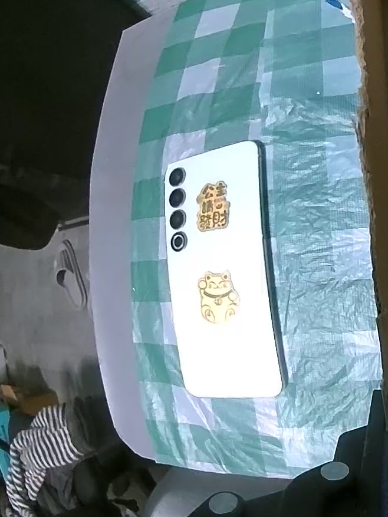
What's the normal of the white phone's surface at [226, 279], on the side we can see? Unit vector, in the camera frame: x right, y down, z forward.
x=-0.56, y=-0.01, z=-0.83
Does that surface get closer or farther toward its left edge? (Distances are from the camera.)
Farther
